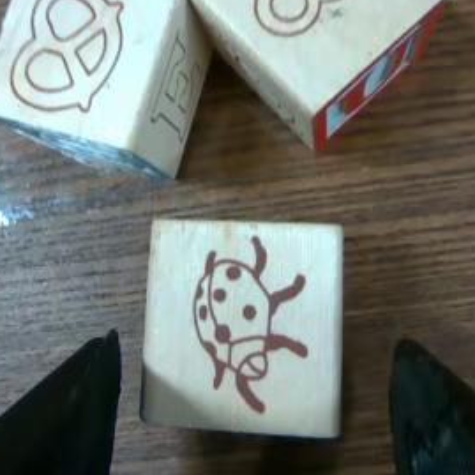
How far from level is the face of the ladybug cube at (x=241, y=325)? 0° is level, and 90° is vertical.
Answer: 2°.
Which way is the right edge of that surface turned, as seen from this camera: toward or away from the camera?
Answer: Toward the camera.
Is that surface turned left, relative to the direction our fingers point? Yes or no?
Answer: Yes.
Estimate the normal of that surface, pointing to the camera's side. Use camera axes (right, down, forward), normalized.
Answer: (-0.15, -0.02, -0.99)
